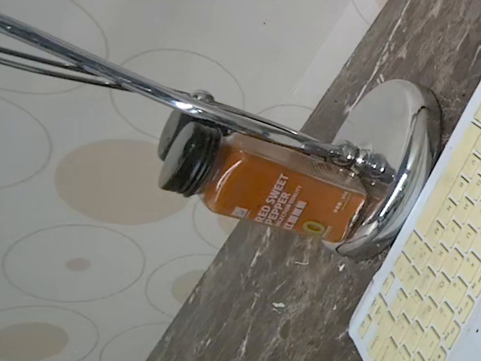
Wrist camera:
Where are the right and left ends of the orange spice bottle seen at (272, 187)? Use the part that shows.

(359, 216) and (166, 152)

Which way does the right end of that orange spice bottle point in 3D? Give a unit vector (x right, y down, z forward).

(0.91, 0.36, 0.19)

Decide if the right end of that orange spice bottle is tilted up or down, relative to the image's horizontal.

down

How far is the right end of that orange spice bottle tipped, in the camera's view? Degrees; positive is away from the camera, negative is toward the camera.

14

